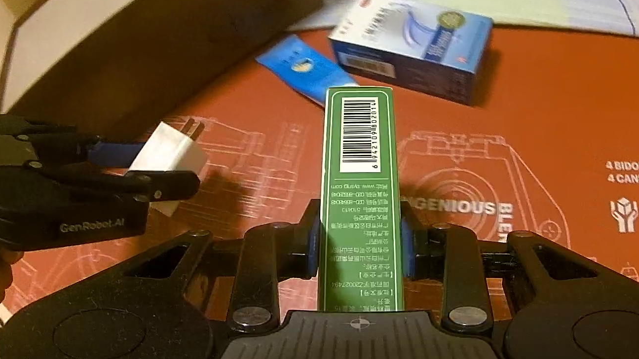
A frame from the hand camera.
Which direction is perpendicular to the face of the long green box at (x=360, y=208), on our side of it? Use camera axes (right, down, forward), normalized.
(-0.10, -0.40, -0.91)
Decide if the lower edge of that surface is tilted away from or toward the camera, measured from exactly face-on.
Toward the camera.
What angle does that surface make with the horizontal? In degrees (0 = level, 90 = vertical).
9 degrees.
